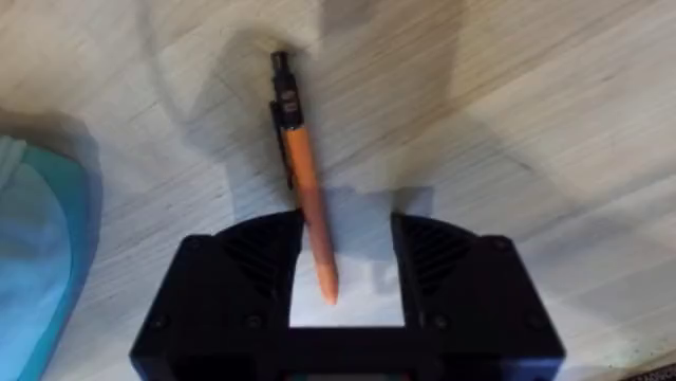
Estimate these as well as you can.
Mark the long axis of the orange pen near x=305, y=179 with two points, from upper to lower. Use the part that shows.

x=273, y=52 and x=335, y=303

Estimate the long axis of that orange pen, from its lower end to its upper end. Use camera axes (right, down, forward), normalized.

(-0.18, -0.86, -0.48)

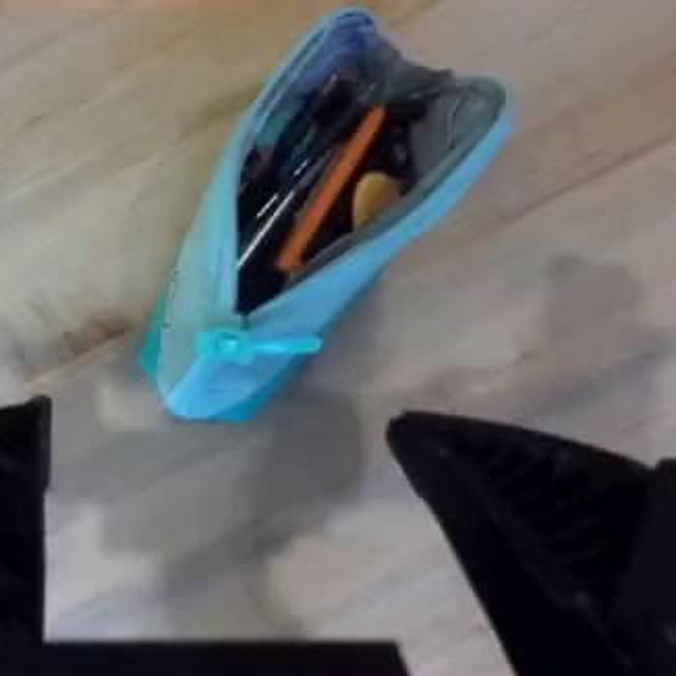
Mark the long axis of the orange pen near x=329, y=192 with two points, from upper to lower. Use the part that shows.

x=383, y=107 and x=279, y=269

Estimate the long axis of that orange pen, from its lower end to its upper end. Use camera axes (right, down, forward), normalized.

(0.48, -0.82, 0.31)

